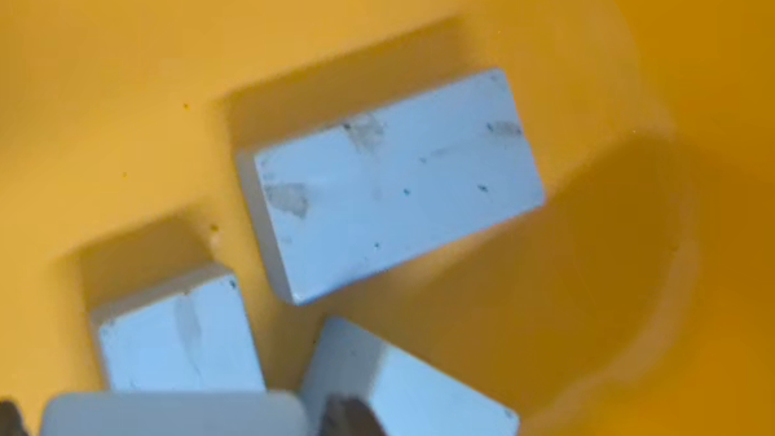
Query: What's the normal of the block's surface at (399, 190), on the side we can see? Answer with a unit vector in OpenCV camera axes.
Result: x=0.43, y=0.06, z=-0.90
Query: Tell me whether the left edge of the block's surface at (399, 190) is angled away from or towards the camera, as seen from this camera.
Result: Towards
